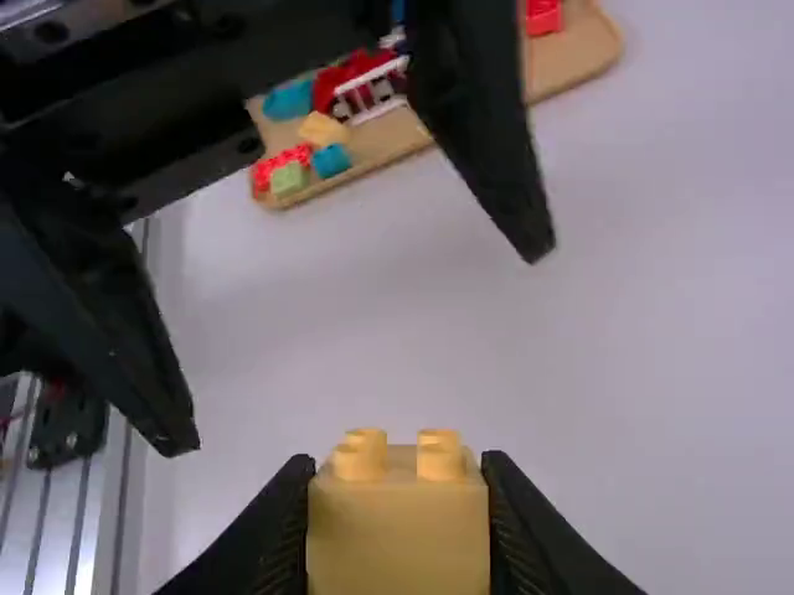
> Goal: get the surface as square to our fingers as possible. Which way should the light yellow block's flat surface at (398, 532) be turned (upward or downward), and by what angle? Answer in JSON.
{"turn": "down", "degrees": 29}
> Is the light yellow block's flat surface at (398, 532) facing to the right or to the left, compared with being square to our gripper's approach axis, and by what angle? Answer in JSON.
{"direction": "left", "degrees": 2}
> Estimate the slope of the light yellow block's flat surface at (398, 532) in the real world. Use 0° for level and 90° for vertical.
29 deg
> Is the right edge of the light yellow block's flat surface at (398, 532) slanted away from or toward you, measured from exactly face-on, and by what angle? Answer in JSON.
{"direction": "toward", "degrees": 3}
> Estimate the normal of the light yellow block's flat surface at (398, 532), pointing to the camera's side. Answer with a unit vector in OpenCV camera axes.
(-0.04, -0.07, -1.00)
